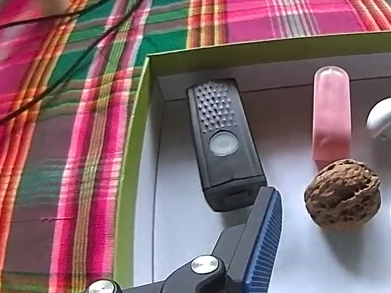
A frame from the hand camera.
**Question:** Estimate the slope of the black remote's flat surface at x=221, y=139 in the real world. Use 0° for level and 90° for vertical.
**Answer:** 0°

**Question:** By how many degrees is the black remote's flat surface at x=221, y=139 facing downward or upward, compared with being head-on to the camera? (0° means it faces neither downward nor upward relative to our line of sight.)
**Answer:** upward by 38°

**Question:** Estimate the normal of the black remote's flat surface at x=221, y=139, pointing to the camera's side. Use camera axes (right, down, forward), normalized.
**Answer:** (-0.22, -0.59, -0.78)

